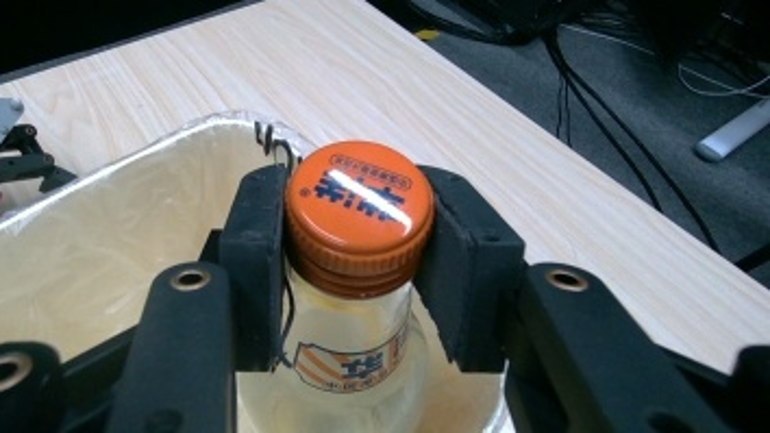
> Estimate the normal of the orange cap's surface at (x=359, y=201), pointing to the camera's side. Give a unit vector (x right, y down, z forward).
(0.14, -0.64, -0.75)
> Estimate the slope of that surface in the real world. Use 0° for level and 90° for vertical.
7°
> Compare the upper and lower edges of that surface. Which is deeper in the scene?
the upper edge
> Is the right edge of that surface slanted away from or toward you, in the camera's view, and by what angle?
8° away from me
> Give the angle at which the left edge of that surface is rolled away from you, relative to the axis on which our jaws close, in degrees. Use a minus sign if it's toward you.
-1
